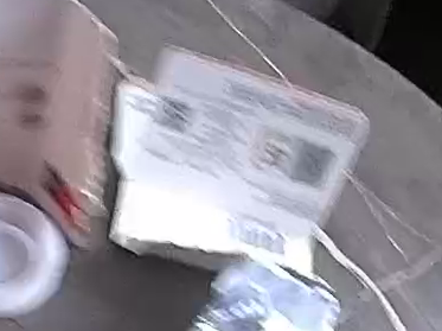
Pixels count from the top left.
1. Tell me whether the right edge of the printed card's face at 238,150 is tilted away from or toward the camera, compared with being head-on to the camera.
Away.
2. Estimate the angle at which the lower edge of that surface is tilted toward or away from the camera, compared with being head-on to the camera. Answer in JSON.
{"direction": "away", "degrees": 27}
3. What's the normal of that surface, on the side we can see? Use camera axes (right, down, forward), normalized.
x=0.11, y=0.47, z=-0.88
